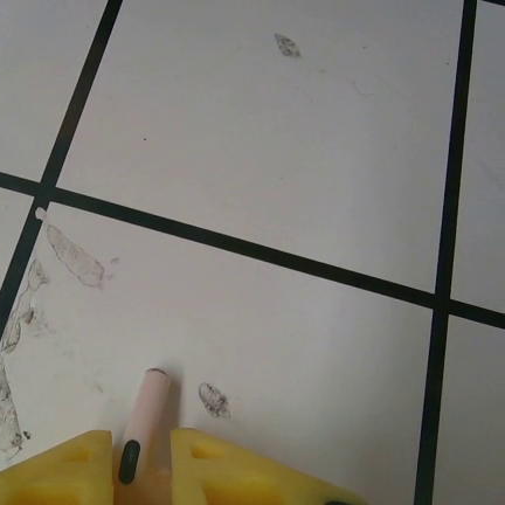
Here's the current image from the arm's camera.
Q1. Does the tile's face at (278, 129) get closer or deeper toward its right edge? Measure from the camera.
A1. deeper

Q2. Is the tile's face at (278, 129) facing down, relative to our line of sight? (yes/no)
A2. no

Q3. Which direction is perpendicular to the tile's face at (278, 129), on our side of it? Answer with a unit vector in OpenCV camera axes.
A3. [0.30, -0.32, -0.90]

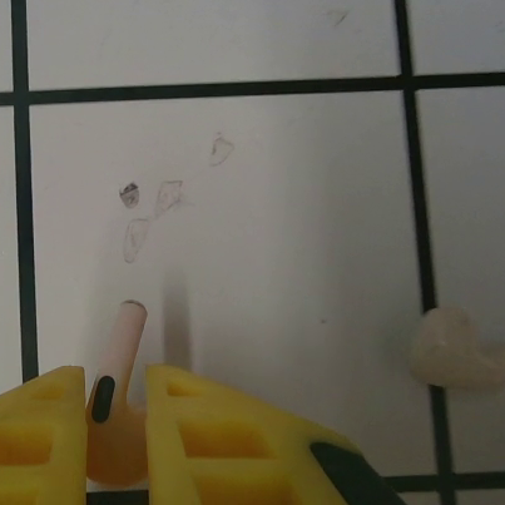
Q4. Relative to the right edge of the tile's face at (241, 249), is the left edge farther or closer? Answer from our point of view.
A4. closer

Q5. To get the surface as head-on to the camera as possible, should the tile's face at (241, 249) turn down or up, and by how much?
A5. 0 deg

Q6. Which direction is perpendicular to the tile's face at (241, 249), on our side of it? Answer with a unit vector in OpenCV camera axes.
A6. [0.29, 0.00, -0.96]

